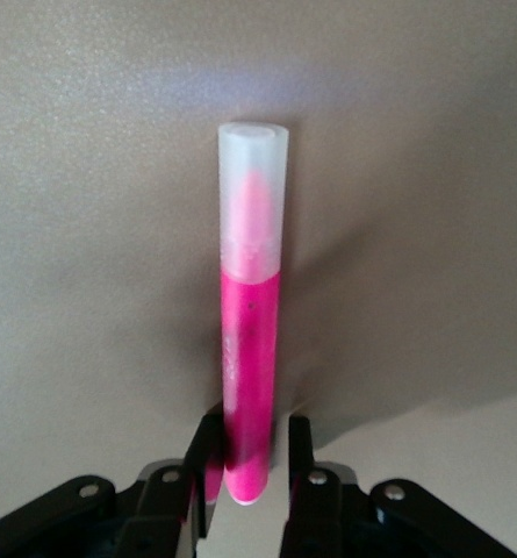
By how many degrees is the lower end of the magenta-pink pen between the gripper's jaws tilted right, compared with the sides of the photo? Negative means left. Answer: -1
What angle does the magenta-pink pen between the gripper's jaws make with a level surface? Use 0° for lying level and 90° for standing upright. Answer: 3°.
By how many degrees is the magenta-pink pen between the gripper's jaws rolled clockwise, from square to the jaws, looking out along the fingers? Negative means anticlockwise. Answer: 4
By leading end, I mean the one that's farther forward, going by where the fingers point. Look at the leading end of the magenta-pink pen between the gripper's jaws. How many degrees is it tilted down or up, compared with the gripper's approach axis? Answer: Down by 69°.
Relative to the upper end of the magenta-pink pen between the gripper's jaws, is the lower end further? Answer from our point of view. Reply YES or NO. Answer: YES
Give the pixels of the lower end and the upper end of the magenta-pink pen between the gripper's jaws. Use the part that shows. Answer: [246, 503] and [253, 123]
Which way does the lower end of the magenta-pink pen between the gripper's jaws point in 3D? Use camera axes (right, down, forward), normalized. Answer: (-0.03, 0.88, 0.47)
